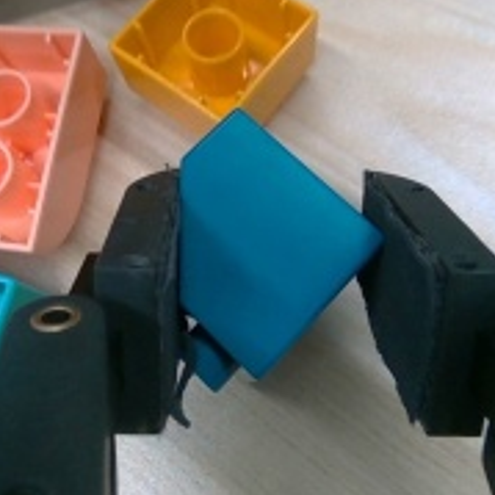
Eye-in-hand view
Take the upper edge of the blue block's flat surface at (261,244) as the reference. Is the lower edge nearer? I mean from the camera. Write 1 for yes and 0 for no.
1
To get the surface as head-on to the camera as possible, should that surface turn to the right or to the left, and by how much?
Turn it to the right by 8 deg.
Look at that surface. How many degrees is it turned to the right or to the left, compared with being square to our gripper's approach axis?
To the left by 14 deg.
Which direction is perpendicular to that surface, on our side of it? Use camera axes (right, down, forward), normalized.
x=-0.15, y=-0.13, z=-0.98
